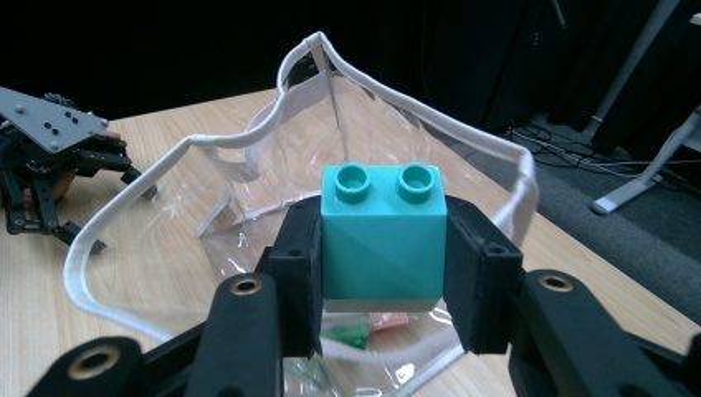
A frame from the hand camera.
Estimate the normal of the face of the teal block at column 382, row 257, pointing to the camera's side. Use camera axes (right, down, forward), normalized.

[-0.01, 0.14, -0.99]

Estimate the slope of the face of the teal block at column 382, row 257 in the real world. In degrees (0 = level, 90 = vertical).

57°

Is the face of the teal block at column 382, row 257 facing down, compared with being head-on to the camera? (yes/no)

yes

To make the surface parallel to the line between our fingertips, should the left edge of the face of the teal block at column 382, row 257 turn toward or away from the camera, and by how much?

turn it 1° toward the camera

